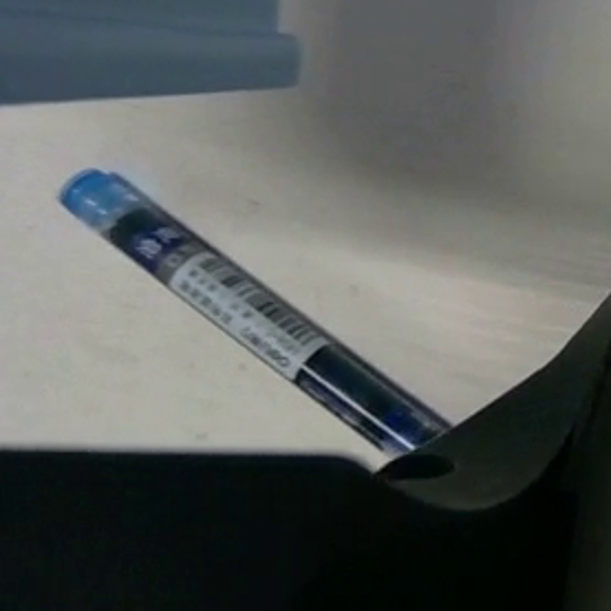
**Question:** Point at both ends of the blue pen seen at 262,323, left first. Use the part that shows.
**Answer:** 74,176 and 428,451

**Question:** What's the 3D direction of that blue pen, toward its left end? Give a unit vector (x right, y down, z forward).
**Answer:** (-0.72, -0.61, 0.33)

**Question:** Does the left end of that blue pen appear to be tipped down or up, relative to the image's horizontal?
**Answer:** Up.

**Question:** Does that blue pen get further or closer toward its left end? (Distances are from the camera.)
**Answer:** Further.

